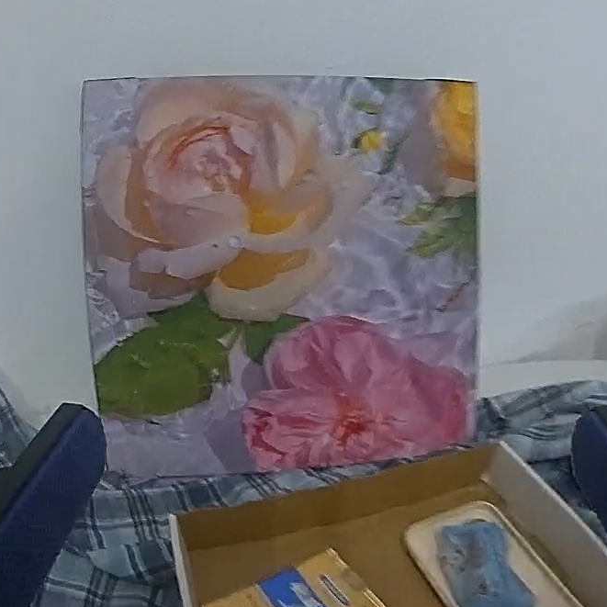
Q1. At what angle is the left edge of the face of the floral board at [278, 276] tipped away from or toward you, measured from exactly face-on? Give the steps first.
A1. Normal (right, down, forward): [0.14, 0.15, -0.98]
Result: toward by 5°

